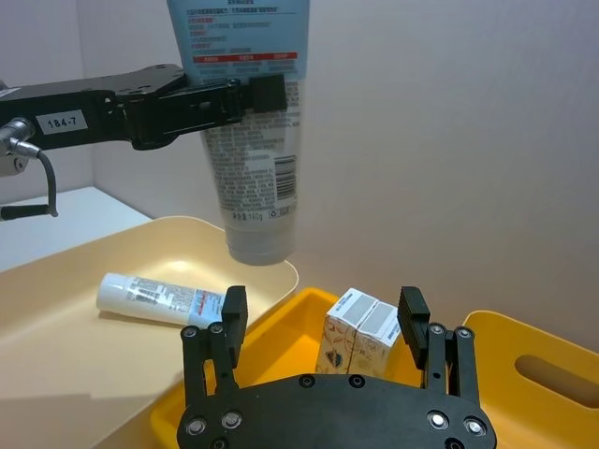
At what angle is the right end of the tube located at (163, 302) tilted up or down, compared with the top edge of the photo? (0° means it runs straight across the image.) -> Down by 10°.
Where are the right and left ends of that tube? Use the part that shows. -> (222, 312) and (98, 291)
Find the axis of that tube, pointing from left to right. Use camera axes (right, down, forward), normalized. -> [0.94, 0.23, 0.25]
